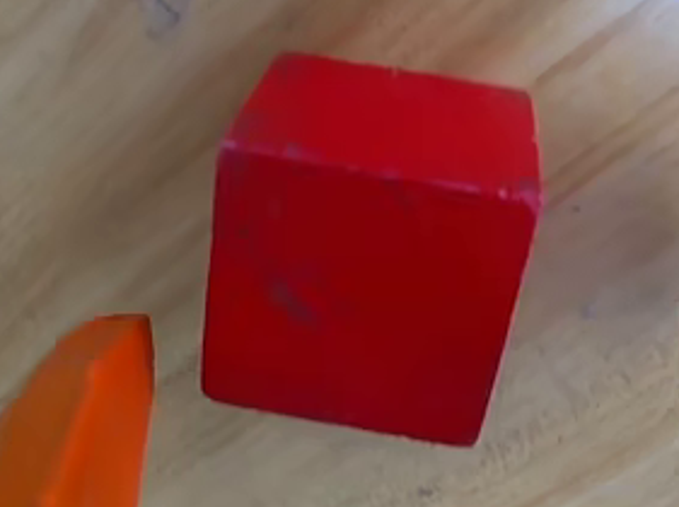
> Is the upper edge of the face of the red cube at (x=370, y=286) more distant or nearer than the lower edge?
Nearer
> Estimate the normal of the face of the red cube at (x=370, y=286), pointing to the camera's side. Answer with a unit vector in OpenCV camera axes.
(-0.15, 0.46, -0.87)
